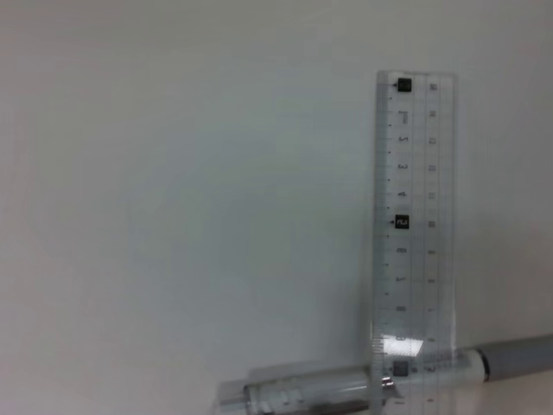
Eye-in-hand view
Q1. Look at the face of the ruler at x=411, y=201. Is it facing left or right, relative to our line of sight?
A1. right

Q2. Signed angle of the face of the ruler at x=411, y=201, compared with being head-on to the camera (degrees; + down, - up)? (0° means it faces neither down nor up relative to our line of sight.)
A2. -3

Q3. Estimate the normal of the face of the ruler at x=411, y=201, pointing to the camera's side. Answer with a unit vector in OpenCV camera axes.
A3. (0.09, -0.04, -1.00)

